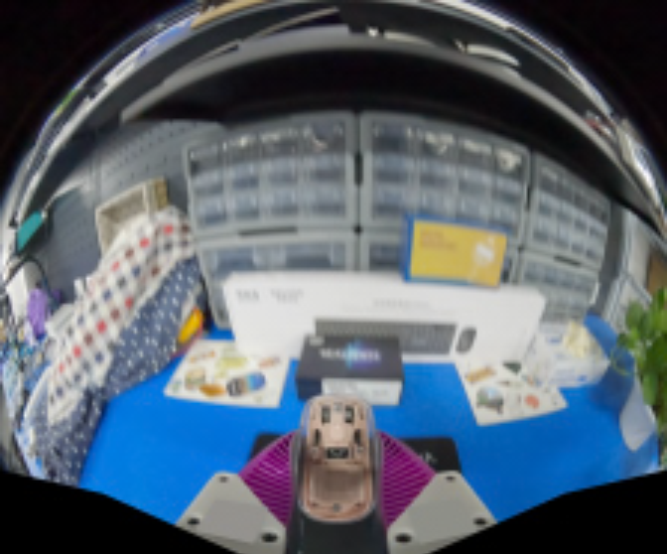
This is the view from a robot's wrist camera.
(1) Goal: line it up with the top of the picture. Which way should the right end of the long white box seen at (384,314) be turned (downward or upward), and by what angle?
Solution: turn it 5 degrees upward
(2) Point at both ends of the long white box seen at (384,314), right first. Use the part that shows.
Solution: (542,331) and (223,303)
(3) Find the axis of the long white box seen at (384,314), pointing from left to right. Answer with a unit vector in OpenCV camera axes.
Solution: x=1.00, y=0.07, z=-0.07
